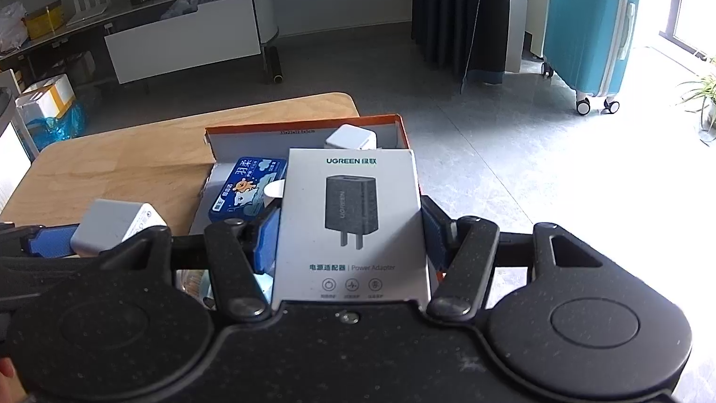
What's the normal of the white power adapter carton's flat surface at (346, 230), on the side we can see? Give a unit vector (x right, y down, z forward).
x=0.00, y=-0.51, z=-0.86
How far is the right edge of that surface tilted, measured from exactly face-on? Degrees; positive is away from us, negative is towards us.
-1
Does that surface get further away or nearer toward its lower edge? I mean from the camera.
nearer
